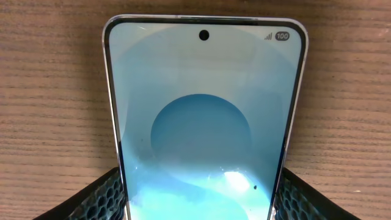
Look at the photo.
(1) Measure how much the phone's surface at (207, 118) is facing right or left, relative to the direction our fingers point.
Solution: 1° left
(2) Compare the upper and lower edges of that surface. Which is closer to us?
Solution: Upper
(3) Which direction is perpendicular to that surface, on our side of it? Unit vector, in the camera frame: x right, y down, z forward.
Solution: [-0.03, 0.34, -0.94]
